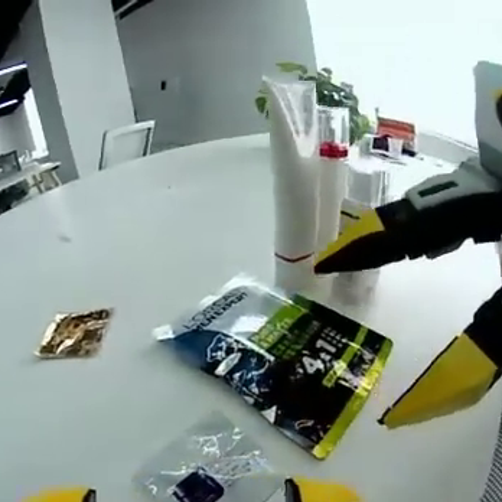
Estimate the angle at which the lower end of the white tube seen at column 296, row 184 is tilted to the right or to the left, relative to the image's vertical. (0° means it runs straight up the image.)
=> right by 1°
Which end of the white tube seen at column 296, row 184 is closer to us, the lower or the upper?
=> upper
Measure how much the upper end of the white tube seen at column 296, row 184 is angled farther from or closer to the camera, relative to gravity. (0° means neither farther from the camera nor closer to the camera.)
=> farther by 2°
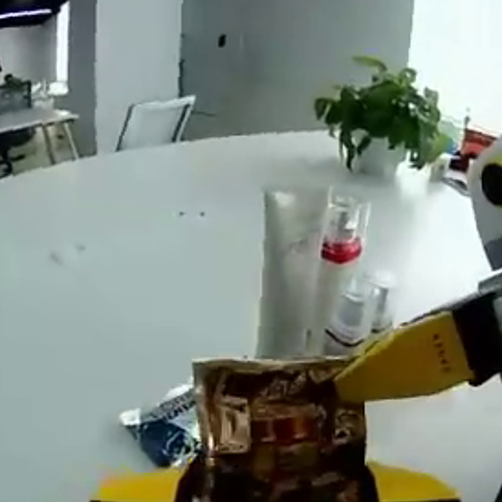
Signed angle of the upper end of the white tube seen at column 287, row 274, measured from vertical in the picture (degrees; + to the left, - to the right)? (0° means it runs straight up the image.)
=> -5
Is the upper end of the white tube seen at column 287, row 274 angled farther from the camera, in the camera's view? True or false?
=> false
